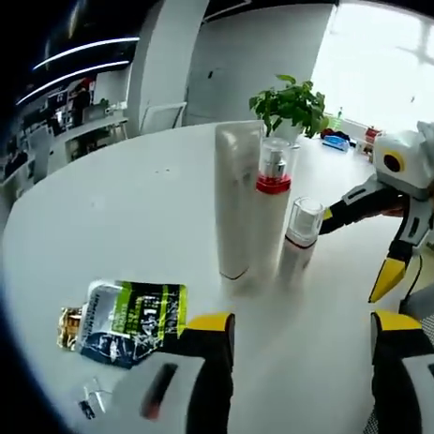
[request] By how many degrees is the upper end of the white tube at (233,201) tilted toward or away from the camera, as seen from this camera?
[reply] Toward the camera by 35 degrees.
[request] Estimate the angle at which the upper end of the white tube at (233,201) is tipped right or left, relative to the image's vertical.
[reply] Right by 2 degrees.
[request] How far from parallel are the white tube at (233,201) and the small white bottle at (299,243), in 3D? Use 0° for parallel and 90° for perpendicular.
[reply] 5 degrees.
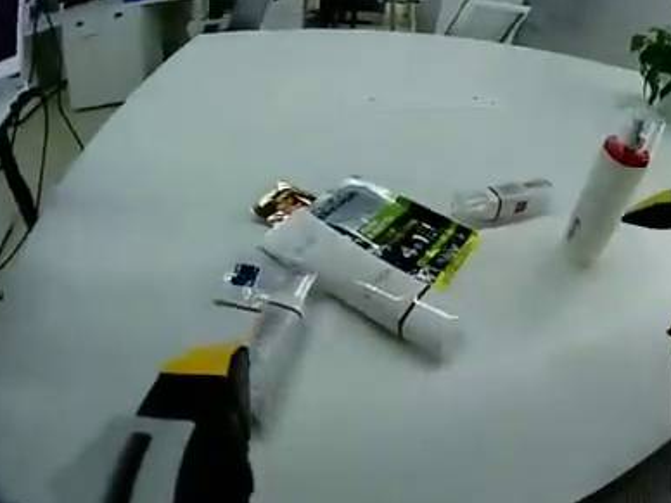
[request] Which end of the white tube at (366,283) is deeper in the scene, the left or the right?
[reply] The left end.
